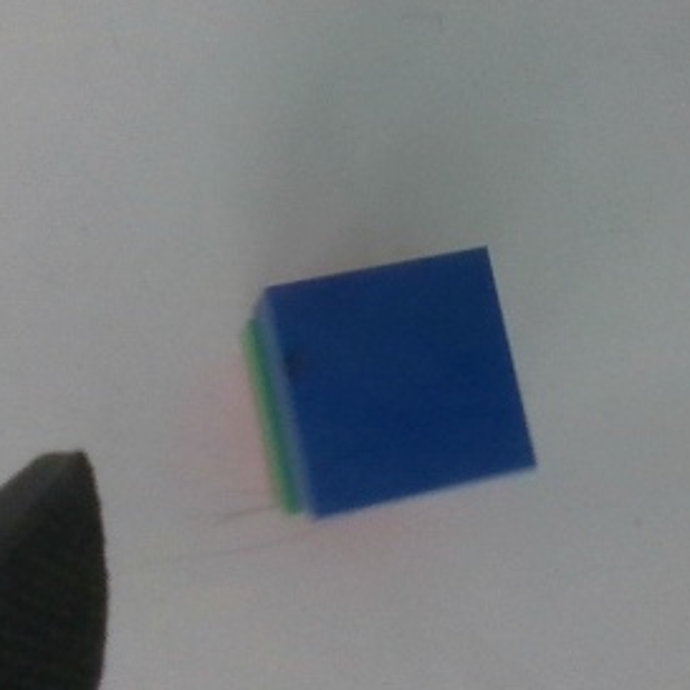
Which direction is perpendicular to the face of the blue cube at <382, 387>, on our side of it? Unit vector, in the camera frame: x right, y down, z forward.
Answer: x=0.13, y=-0.05, z=-0.99
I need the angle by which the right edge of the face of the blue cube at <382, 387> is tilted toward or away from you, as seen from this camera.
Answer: Away by 9 degrees
